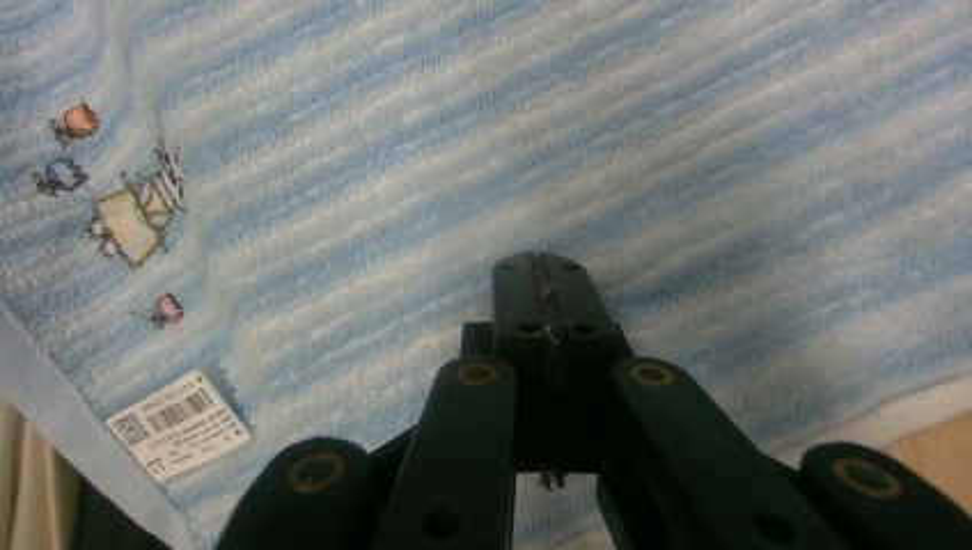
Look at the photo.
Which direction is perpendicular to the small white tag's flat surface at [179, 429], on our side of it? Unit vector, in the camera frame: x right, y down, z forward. x=-0.05, y=-0.01, z=-1.00
